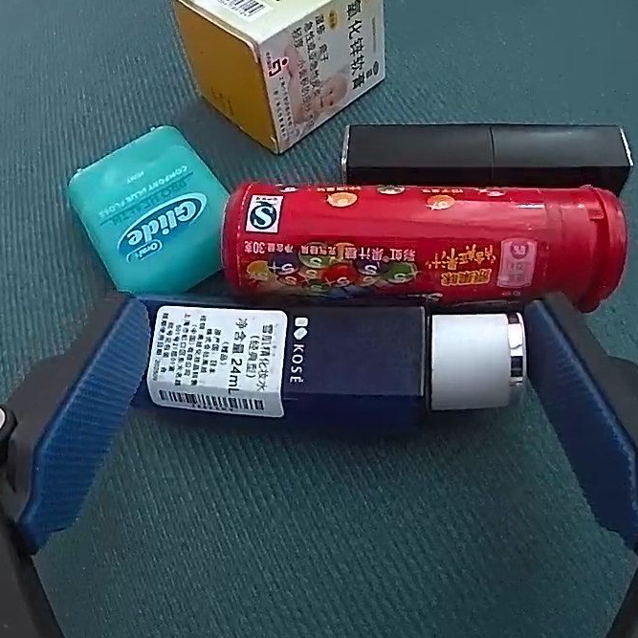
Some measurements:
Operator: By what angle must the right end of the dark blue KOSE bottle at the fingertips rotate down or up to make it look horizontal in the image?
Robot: turn it up by 3 degrees
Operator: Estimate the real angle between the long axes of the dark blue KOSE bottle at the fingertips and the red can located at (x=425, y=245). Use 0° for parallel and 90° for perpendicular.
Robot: 2 degrees
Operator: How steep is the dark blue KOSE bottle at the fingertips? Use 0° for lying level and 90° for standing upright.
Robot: 1 degree
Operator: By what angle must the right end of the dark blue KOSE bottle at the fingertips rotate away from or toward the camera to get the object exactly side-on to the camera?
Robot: turn it away from the camera by 7 degrees
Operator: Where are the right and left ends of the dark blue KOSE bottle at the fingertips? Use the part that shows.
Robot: (x=525, y=369) and (x=133, y=350)
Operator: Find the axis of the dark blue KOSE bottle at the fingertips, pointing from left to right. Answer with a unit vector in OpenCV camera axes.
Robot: [0.99, 0.04, -0.14]
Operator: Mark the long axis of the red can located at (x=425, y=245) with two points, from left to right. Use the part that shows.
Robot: (x=222, y=241) and (x=627, y=240)
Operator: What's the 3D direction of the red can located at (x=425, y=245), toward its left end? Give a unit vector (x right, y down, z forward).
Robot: [-0.99, -0.03, 0.10]
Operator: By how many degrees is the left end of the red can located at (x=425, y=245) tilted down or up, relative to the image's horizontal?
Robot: 0 degrees
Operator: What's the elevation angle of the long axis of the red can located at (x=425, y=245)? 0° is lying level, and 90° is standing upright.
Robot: 0 degrees
